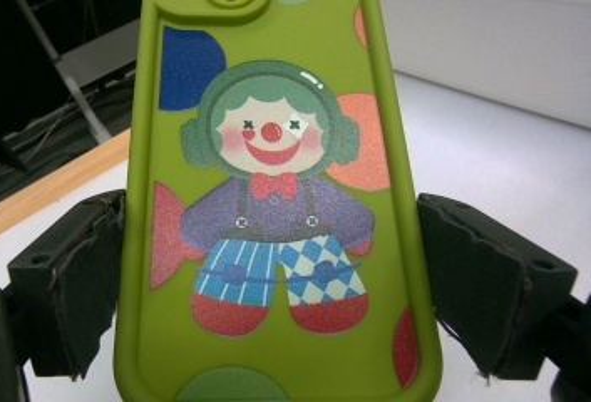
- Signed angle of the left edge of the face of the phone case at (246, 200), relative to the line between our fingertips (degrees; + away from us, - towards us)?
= -1
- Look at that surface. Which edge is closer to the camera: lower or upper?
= the lower edge
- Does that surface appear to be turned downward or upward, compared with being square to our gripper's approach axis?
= upward
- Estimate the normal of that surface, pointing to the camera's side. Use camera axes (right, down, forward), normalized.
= x=0.17, y=-0.30, z=-0.94
